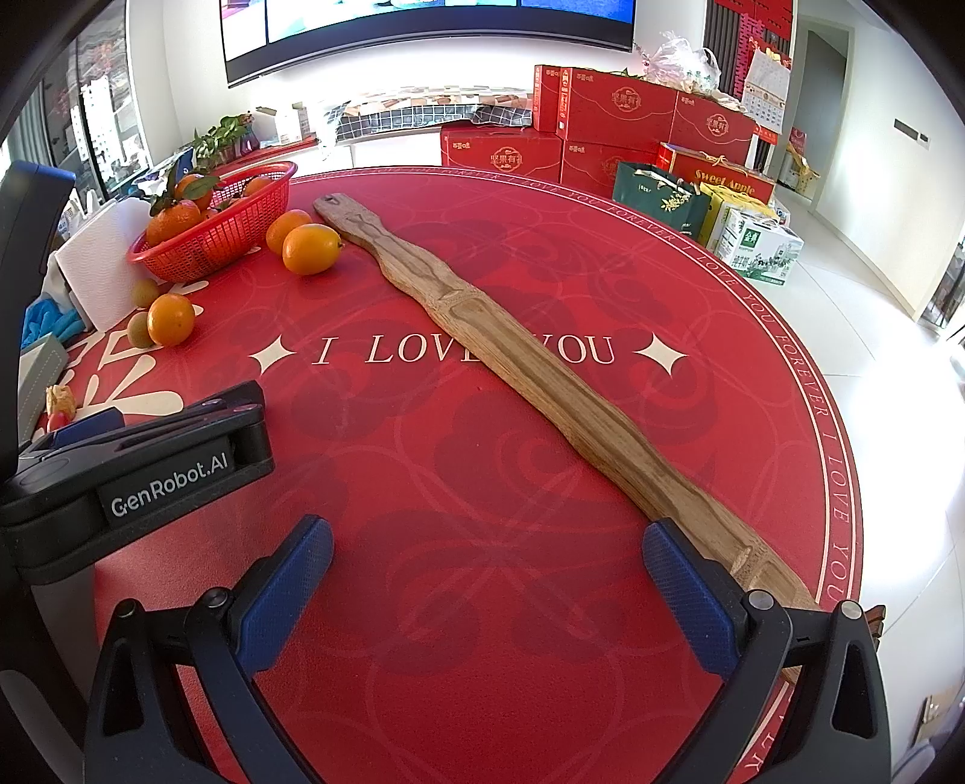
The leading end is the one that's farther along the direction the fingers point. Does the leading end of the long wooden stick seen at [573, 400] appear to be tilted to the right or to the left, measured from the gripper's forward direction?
left
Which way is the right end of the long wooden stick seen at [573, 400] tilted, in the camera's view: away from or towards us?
towards
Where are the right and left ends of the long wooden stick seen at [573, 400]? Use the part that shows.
[802, 624] and [315, 201]
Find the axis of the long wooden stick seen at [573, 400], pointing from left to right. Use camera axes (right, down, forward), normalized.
x=0.62, y=0.60, z=-0.50
